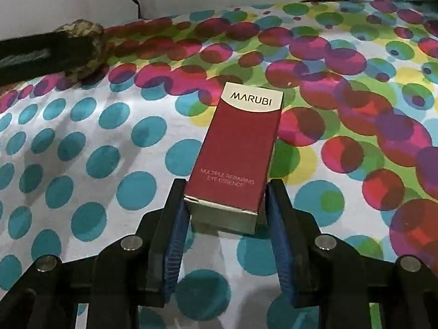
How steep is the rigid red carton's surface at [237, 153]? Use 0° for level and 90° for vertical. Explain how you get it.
Normal (right, down, forward): [-0.03, -0.47, -0.88]
Up: [-0.19, -0.52, -0.83]
Result: 10 degrees

